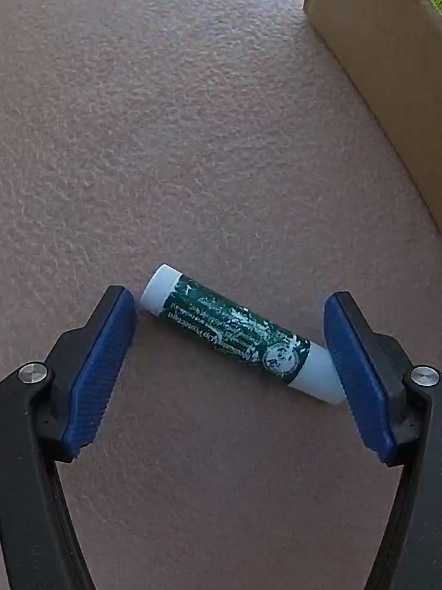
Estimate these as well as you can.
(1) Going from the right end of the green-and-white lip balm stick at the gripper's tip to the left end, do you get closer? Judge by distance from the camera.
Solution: yes
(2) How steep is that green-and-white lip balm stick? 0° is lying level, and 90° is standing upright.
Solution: 4 deg
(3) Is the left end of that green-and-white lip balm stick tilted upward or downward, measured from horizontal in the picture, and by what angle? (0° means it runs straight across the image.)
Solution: 28 deg up
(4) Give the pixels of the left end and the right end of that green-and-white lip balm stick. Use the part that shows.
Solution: column 149, row 280 and column 349, row 387
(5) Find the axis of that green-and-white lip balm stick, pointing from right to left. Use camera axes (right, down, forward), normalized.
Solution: x=-0.86, y=-0.50, z=-0.08
